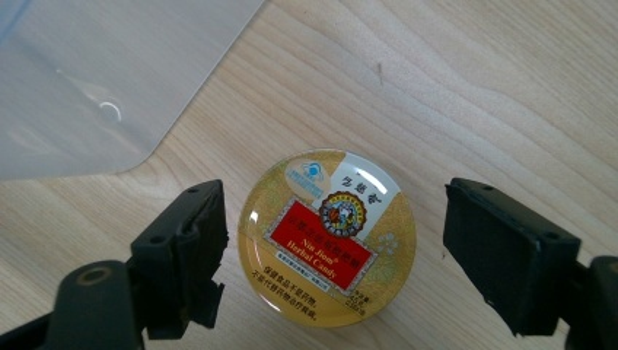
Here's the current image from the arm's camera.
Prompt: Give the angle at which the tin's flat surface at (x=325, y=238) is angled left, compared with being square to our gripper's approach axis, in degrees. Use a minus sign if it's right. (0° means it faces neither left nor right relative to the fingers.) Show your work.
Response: Normal (right, down, forward): [-0.02, -0.01, -1.00]
Fingers: [-0.01, -0.31, 0.95]
Result: 2

